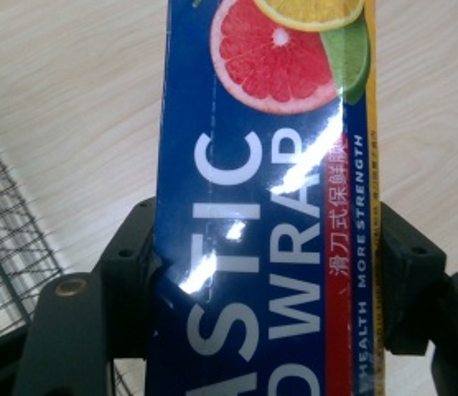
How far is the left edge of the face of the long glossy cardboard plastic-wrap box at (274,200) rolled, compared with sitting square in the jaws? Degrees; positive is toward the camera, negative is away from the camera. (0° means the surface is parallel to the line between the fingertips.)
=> 0
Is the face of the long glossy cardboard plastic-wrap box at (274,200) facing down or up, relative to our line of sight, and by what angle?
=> 7 degrees up
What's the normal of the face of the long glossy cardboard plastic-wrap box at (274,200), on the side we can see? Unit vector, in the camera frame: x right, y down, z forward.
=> x=0.01, y=-0.13, z=-0.99
